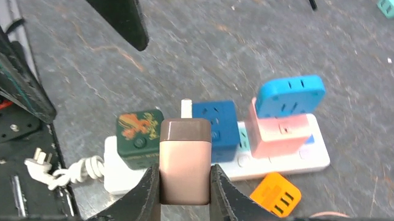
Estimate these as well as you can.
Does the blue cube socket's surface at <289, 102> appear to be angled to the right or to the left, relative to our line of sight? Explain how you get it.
Normal (right, down, forward): x=0.10, y=0.87, z=-0.49
Result: To the right
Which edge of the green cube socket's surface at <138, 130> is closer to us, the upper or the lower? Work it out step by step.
Normal (right, down, forward): x=-0.01, y=-0.50, z=-0.87
Result: The lower edge
